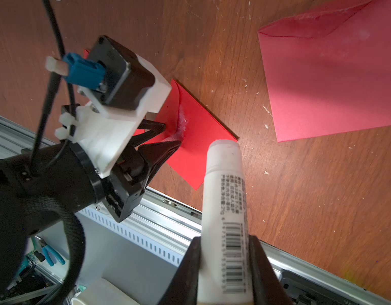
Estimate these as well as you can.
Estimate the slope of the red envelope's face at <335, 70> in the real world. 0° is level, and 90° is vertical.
0 deg
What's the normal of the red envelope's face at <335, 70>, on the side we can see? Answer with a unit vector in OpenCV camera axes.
[-0.49, 0.36, -0.79]
